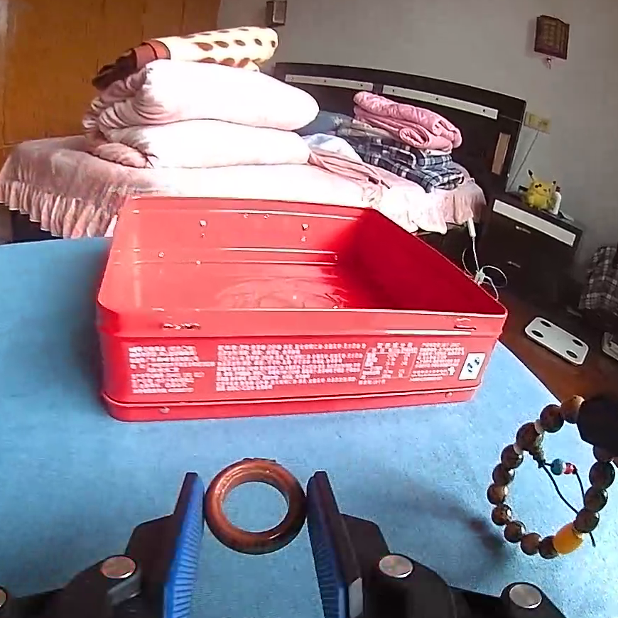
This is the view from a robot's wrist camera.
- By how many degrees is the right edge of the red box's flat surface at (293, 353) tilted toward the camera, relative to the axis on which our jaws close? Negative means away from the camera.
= -11
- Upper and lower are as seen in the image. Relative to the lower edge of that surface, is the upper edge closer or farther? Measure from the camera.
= Closer.
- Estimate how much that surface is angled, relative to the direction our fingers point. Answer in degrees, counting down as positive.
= 21
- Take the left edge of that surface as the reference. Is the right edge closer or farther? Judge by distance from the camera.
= Farther.
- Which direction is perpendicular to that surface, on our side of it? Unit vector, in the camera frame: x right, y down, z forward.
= x=0.29, y=0.47, z=-0.83
